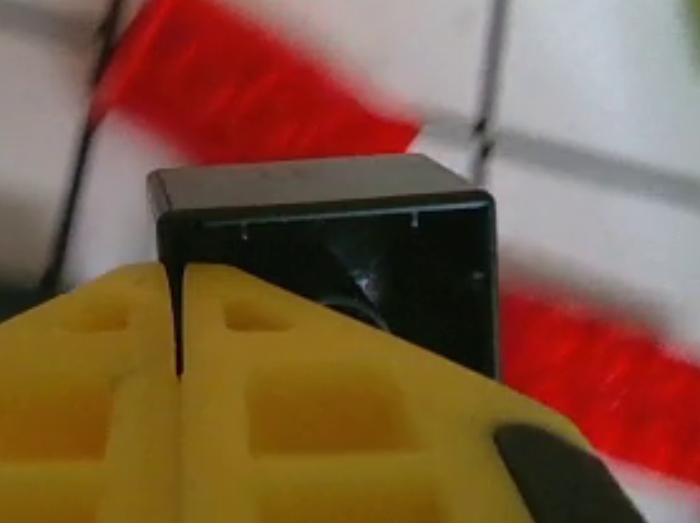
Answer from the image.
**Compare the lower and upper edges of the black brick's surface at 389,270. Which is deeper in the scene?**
Lower.

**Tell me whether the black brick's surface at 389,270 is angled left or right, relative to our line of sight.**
Right.

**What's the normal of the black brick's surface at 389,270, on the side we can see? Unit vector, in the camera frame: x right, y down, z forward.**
[0.41, 0.39, -0.83]

